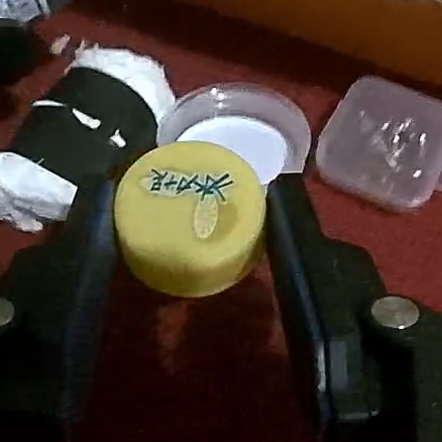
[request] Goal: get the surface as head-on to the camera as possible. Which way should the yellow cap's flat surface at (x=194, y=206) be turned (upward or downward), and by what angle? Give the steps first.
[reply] Normal (right, down, forward): [-0.03, -0.44, -0.90]
Result: Turn it 28 deg down
